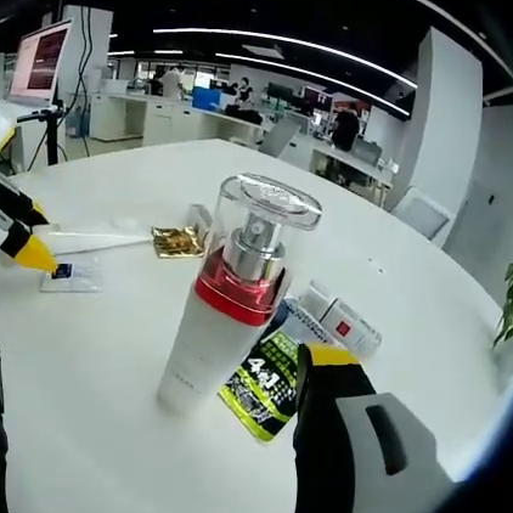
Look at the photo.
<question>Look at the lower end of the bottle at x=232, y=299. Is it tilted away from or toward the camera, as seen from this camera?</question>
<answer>Away</answer>
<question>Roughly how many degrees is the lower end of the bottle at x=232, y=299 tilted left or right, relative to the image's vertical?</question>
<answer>Left by 25°</answer>
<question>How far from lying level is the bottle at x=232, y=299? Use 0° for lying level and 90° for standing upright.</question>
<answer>83°</answer>
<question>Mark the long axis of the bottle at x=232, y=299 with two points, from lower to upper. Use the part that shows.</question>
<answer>x=171, y=409 and x=277, y=181</answer>
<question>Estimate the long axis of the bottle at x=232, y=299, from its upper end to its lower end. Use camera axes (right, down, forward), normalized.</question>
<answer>[-0.35, 0.84, 0.42]</answer>
